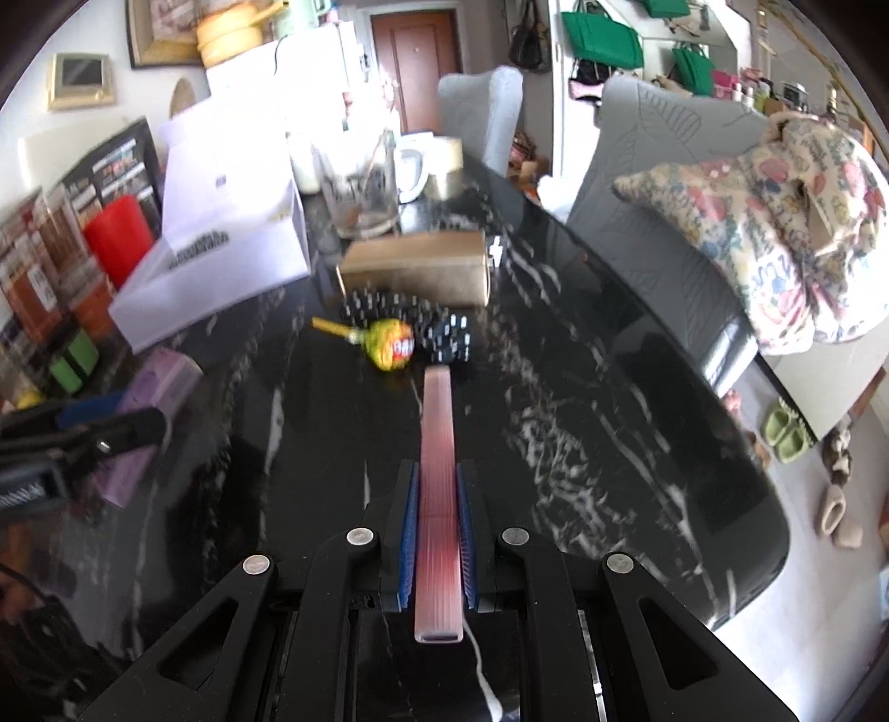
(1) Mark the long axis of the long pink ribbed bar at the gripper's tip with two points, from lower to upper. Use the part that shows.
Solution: (435, 643) and (439, 366)
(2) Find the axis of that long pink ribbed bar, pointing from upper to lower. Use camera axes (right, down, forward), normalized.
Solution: [0.00, 0.68, -0.74]
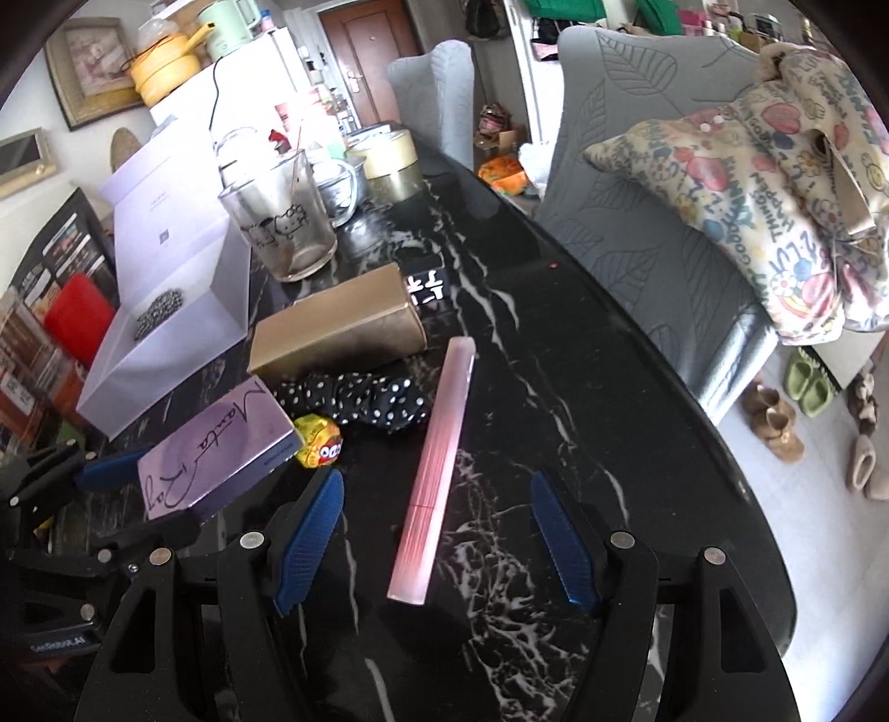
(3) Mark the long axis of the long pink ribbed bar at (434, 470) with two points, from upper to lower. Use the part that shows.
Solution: (462, 335) and (406, 602)
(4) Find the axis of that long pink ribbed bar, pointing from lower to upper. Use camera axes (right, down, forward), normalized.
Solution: [0.18, -0.79, 0.59]
